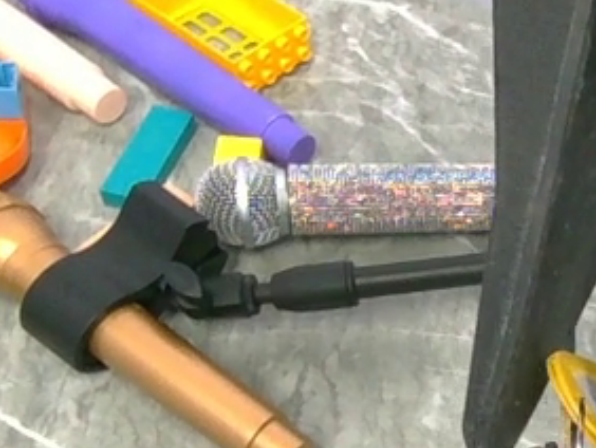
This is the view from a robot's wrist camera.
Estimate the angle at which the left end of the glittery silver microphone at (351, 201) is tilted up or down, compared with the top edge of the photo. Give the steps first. Ends: left (197, 204); right (494, 199)
Result: 1 deg down
